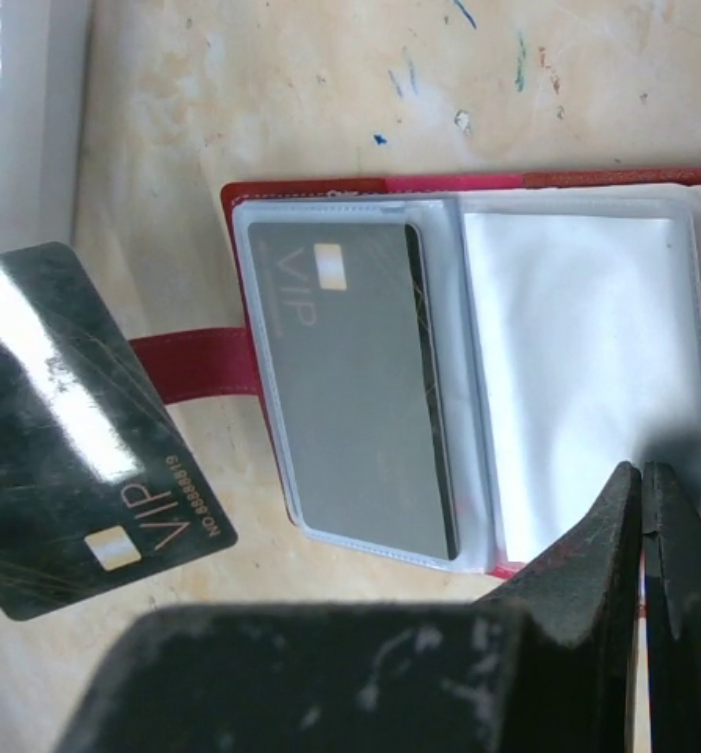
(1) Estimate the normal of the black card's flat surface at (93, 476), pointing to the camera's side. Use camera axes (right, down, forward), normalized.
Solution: [0.06, 0.39, -0.92]
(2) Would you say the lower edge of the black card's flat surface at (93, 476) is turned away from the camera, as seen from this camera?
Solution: yes
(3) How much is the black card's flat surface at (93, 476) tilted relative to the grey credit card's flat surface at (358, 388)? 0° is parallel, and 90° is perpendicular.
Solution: 49 degrees
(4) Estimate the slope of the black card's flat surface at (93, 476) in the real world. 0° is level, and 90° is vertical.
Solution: 51 degrees
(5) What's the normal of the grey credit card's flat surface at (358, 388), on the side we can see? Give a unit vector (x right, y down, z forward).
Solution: [-0.72, 0.28, -0.64]
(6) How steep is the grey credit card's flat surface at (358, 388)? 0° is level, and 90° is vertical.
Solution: 2 degrees
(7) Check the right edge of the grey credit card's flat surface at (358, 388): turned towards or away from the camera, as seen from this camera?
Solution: towards the camera
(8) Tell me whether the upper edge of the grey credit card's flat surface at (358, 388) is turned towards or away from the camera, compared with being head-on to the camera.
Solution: towards the camera
